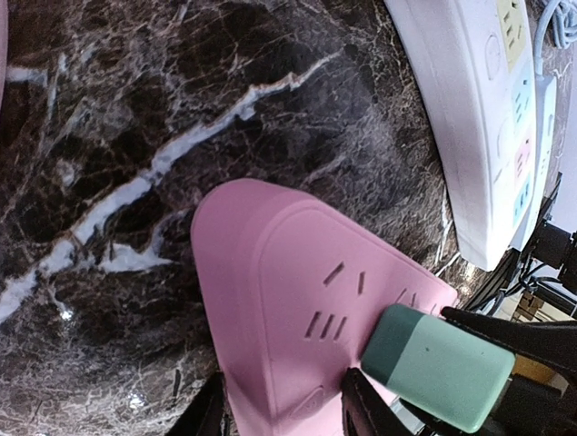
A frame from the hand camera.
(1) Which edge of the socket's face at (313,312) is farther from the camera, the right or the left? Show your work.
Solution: Normal (right, down, forward): [0.60, 0.20, -0.77]
Result: Right
